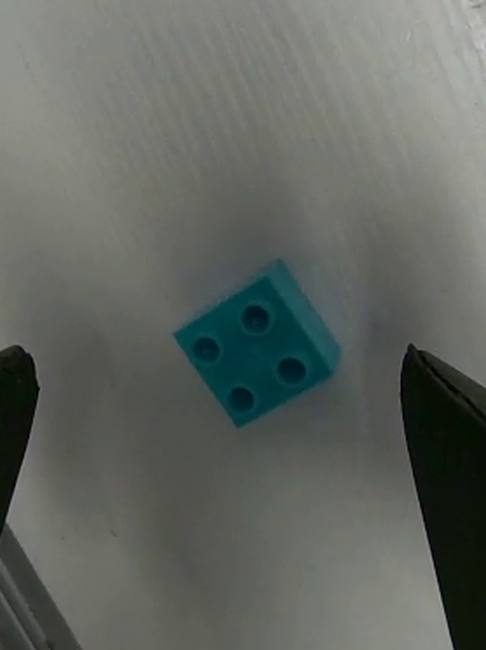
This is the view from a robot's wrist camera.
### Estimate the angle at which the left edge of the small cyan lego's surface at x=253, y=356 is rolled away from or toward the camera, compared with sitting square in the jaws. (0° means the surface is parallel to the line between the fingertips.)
away by 12 degrees

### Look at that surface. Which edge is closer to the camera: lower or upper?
upper

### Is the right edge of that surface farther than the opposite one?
no

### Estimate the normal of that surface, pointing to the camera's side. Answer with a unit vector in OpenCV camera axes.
(-0.21, 0.28, -0.94)

